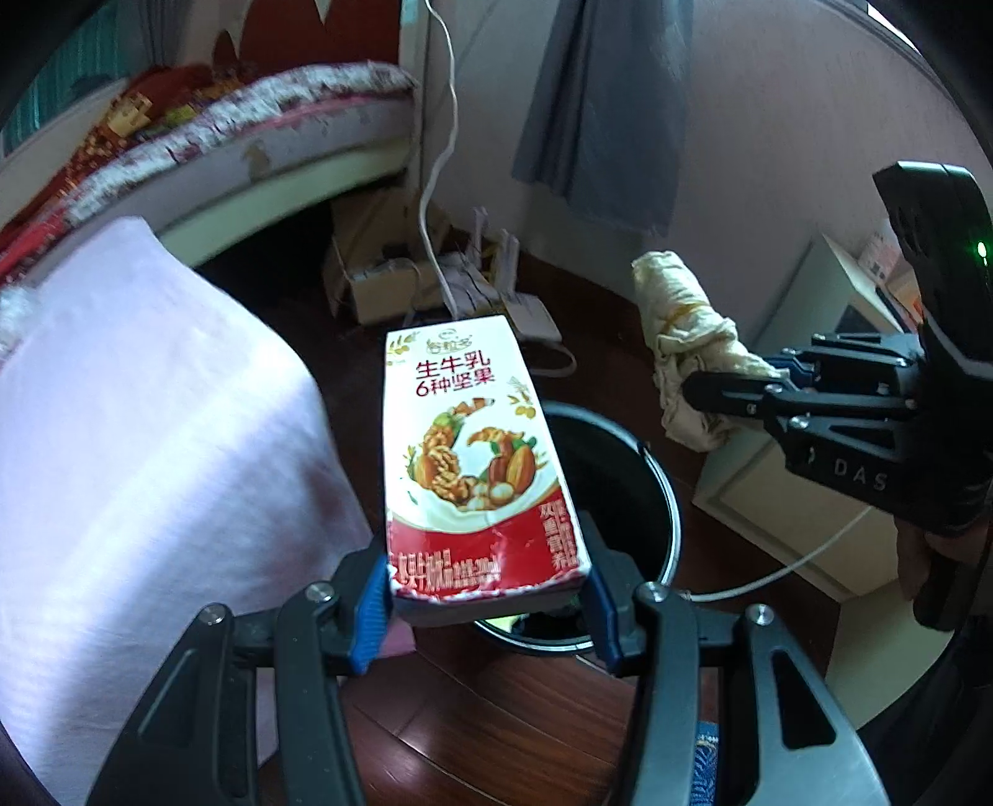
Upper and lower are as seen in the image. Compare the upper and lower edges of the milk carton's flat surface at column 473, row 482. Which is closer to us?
the lower edge

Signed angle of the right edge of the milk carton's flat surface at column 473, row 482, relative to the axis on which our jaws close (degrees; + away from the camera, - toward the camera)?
-6

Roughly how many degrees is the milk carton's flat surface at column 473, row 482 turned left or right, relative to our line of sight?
left by 7°

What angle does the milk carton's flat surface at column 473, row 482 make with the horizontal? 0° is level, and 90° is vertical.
10°

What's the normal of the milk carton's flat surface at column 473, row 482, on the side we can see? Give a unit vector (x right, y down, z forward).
x=-0.06, y=-0.65, z=-0.75

